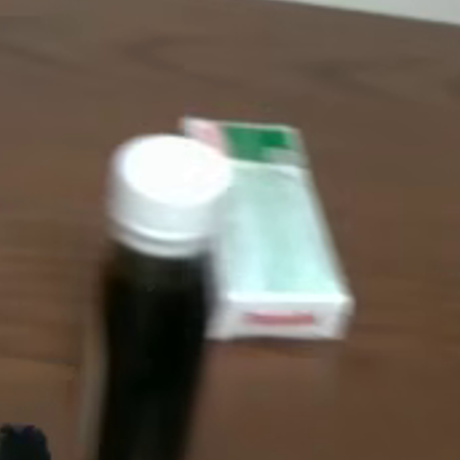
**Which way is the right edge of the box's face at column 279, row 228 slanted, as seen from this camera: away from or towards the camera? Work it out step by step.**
Normal (right, down, forward): x=0.16, y=-0.76, z=-0.63
Result: Away.

